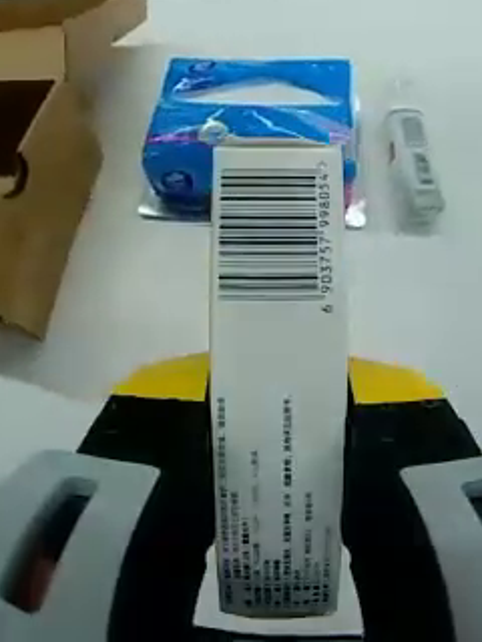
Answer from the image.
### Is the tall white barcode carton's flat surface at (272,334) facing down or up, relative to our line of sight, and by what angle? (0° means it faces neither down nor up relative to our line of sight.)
down by 4°

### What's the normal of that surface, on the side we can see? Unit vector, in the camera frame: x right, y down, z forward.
(-0.04, 0.04, -1.00)

